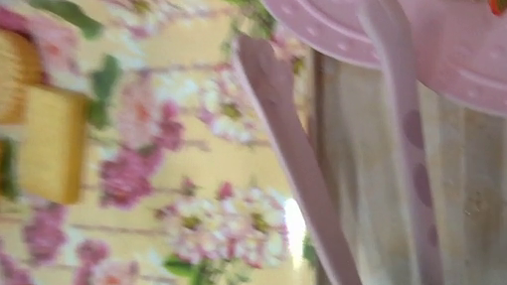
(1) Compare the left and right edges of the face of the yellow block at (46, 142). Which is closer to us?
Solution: right
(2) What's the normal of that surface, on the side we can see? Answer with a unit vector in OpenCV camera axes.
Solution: [-0.62, -0.09, -0.78]
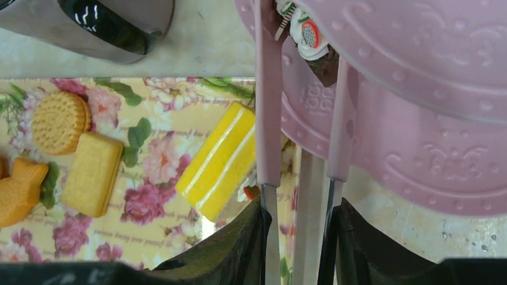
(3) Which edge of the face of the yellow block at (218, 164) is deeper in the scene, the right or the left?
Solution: left
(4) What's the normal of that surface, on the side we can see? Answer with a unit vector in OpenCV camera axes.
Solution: [-0.41, -0.11, -0.91]
